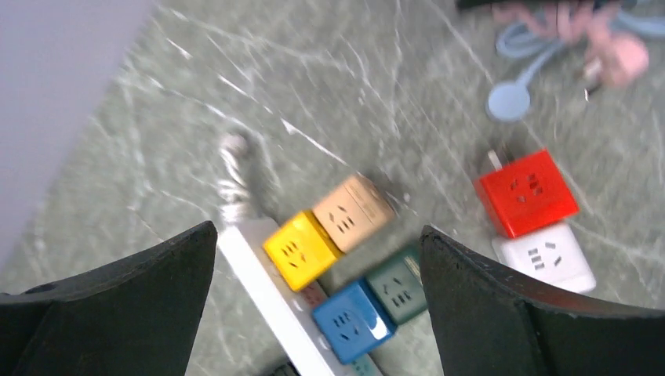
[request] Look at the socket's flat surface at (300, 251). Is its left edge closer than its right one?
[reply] Nope
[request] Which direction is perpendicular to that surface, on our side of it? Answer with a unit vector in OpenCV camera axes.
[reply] [-0.33, -0.01, -0.94]
